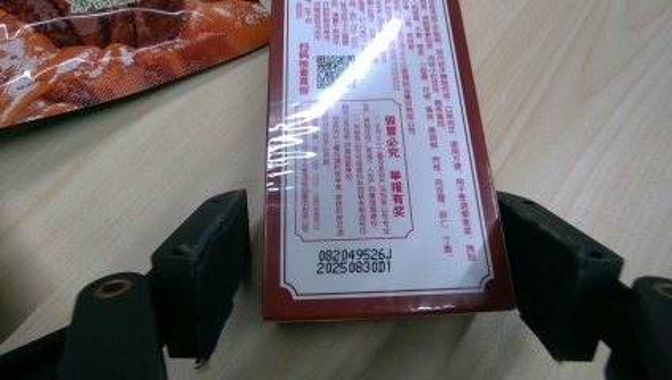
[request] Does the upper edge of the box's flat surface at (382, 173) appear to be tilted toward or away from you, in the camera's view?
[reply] away
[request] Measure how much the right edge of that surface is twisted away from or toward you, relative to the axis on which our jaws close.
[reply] 0°
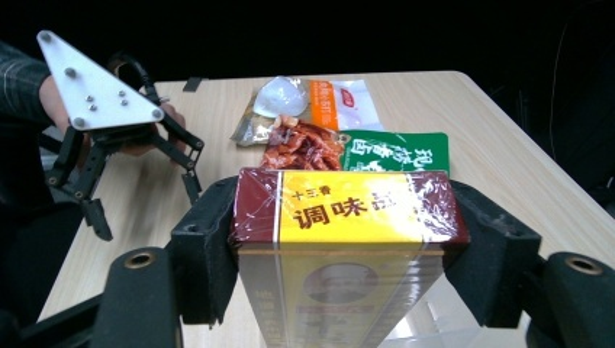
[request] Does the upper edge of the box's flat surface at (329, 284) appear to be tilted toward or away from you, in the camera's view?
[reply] toward
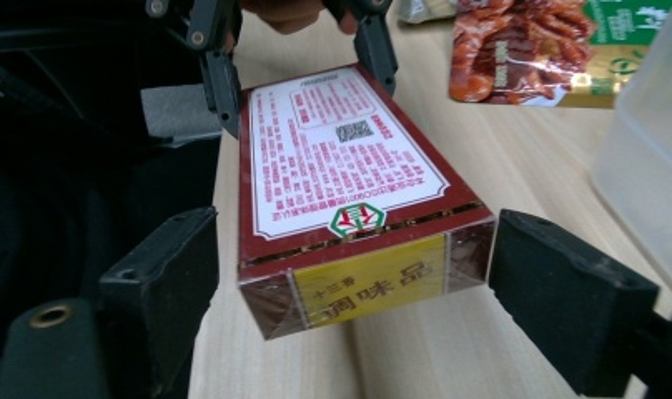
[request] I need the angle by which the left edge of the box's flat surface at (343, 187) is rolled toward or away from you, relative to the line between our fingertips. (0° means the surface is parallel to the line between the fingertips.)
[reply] away by 9°
